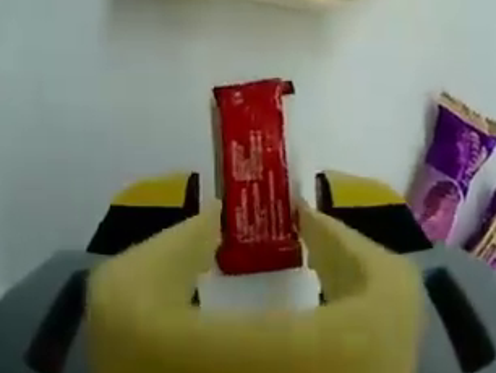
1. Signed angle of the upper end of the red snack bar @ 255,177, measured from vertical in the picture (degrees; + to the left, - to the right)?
3
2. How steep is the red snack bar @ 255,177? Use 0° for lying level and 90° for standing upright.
4°
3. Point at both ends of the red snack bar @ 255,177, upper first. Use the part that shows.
250,80 and 260,272
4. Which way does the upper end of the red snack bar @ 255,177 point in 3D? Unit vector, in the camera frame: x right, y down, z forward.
(-0.04, -1.00, -0.02)
